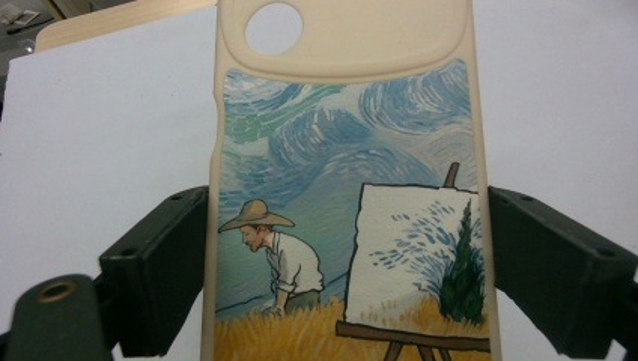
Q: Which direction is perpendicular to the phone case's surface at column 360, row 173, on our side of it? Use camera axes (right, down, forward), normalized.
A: x=0.00, y=-0.15, z=-0.99
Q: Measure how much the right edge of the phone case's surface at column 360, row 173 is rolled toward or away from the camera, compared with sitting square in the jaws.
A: 0°
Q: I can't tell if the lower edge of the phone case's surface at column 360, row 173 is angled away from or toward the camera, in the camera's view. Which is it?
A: Toward
